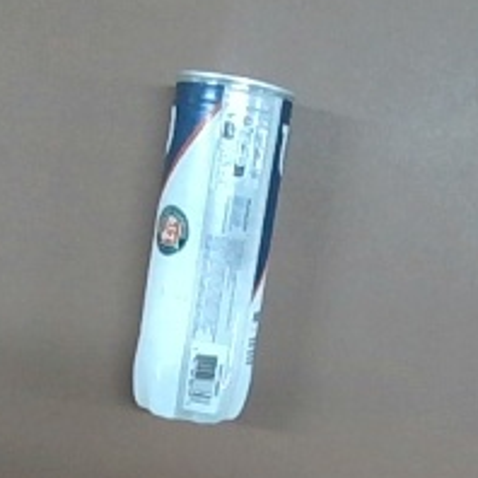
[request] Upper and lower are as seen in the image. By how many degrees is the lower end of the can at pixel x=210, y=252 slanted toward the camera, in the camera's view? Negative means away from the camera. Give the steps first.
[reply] Ends: lower x=187, y=420; upper x=234, y=75
Axis, upper to lower (right, down, forward): (-0.15, 0.99, 0.04)
Result: -4
